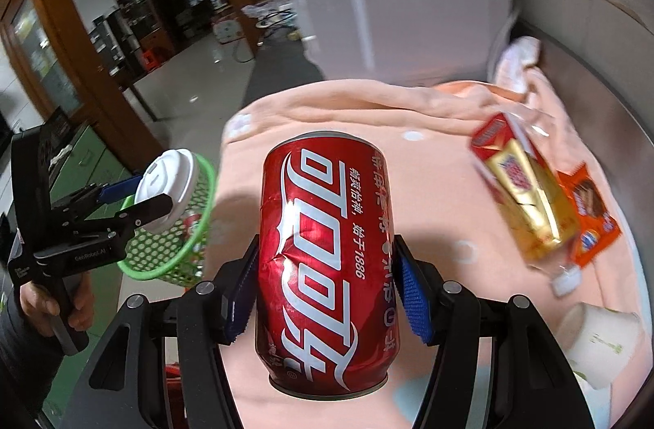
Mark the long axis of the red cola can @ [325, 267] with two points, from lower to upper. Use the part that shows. [331, 399] and [321, 131]
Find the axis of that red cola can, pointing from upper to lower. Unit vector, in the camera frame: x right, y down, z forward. x=0.04, y=0.96, z=-0.29
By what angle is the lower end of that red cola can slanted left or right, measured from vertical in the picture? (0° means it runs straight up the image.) right by 2 degrees
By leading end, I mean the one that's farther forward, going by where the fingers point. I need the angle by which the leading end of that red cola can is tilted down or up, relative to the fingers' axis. up by 50 degrees
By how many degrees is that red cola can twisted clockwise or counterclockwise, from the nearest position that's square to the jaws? counterclockwise by 3 degrees
